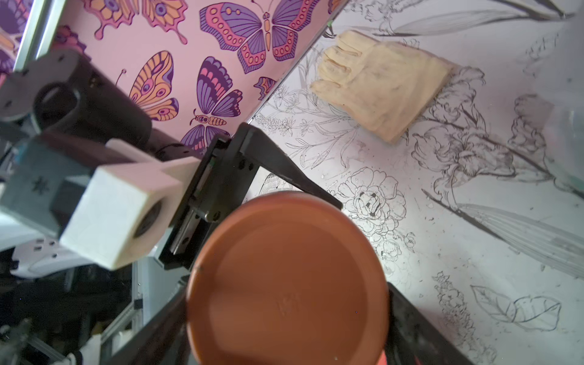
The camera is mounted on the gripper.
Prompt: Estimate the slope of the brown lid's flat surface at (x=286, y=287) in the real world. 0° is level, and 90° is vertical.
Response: 40 degrees.

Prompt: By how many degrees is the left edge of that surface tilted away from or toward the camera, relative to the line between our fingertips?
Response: Toward the camera by 1 degree.

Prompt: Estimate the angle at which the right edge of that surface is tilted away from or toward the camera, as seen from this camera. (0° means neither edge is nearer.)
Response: Away from the camera by 1 degree.

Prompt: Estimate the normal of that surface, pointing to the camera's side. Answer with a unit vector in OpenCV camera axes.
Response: (0.05, -0.01, -1.00)

